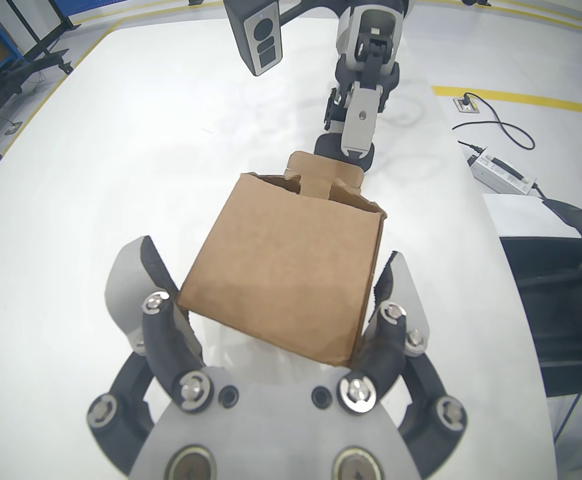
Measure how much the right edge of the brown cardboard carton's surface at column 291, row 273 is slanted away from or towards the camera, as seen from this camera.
Away by 1 deg.
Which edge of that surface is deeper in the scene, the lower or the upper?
Upper.
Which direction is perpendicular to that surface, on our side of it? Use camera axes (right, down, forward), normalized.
(0.02, -0.48, -0.88)
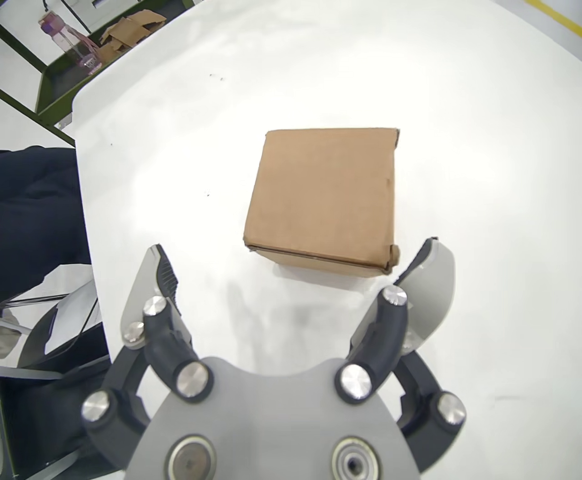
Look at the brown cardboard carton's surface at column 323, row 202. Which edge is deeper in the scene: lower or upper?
Upper.
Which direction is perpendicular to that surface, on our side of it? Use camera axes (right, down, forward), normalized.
(-0.21, -0.21, -0.95)
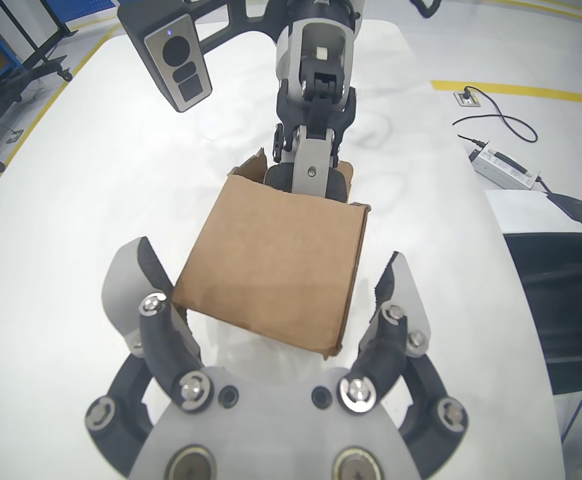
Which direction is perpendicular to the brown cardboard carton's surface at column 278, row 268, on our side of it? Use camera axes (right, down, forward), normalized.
(0.03, -0.37, -0.93)
